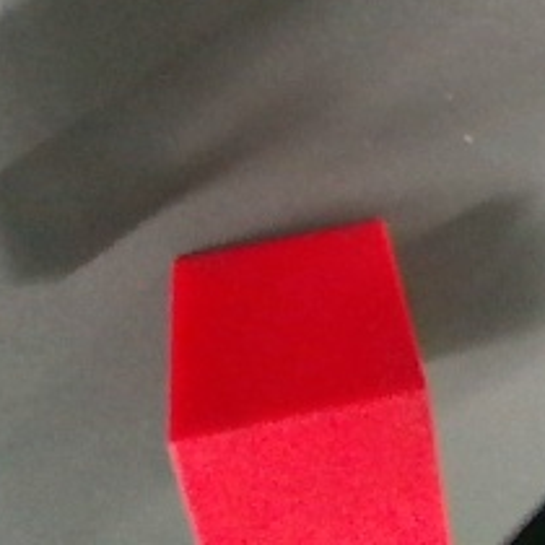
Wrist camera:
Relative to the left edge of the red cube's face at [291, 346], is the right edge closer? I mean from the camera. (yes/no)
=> Yes.
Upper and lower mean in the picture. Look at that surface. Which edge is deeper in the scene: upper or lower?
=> Upper.
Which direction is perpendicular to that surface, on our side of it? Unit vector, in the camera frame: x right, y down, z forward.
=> x=-0.19, y=-0.73, z=-0.65
